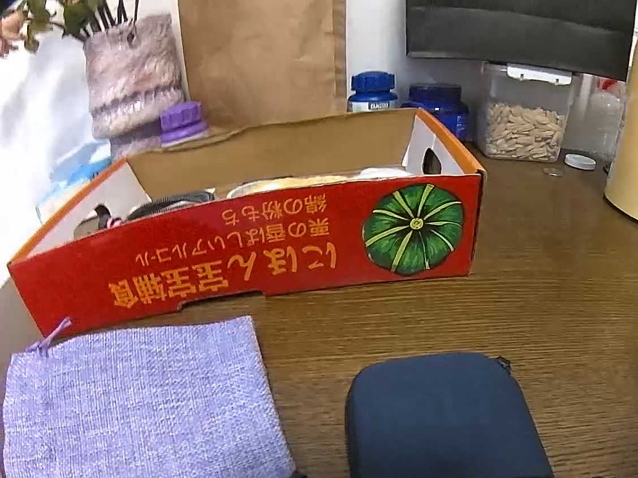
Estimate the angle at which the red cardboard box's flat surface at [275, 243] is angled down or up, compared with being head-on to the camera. 30 deg down
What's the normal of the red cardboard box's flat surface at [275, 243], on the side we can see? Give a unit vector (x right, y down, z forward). [-0.02, 0.49, -0.87]
